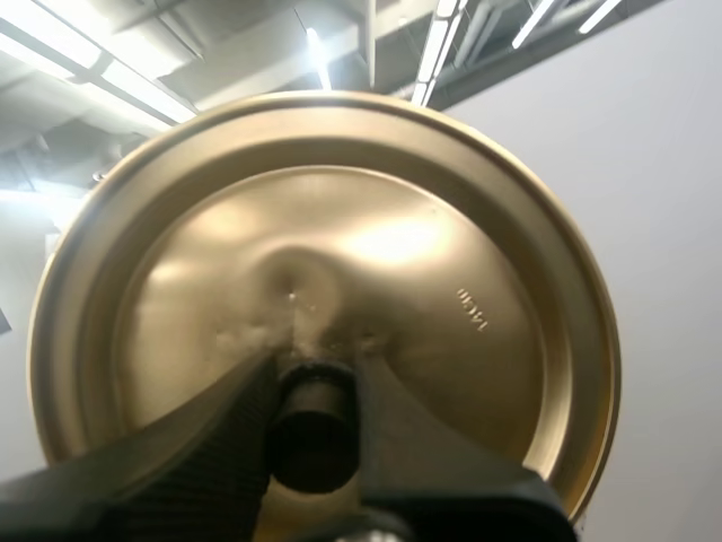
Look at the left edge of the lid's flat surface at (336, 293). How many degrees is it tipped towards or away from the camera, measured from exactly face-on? Away from the camera by 3 degrees
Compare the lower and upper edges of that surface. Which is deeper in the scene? The lower edge
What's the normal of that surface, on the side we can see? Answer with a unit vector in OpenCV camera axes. [0.01, 0.13, -0.99]
